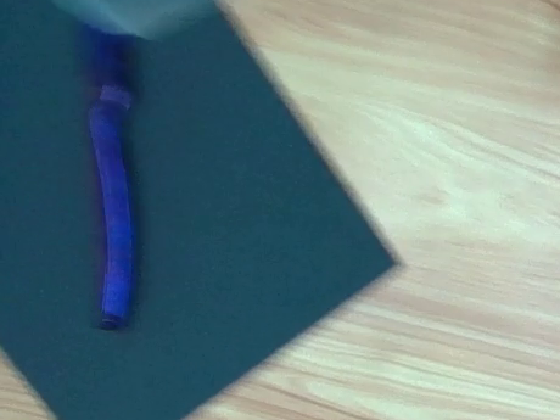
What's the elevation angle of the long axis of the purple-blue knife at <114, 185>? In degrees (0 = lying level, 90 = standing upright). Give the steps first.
Ends: upper <104, 30>; lower <122, 329>
Axis, lower to upper (right, down, forward): (0.05, -0.98, -0.17)
Up: (-0.64, 0.10, -0.76)
Result: 0 degrees.
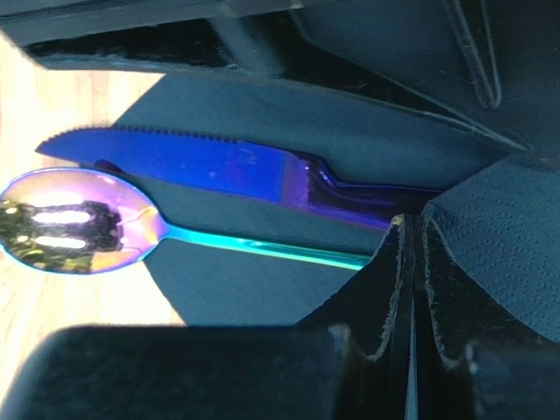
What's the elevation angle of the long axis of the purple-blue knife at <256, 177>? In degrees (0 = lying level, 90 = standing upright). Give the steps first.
Ends: left <41, 128>; right <434, 217>
Axis, right to left (right, down, forward): (-0.87, -0.22, 0.44)
Up: (-0.47, 0.21, -0.85)
Result: 0 degrees.
